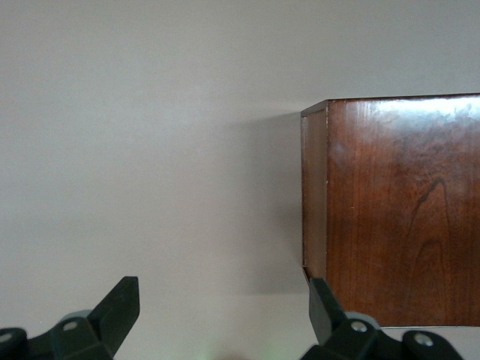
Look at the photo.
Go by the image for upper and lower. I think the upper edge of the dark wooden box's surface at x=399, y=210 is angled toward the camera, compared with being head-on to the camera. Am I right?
Yes.
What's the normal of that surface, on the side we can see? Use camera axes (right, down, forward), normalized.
(-0.04, 0.15, -0.99)
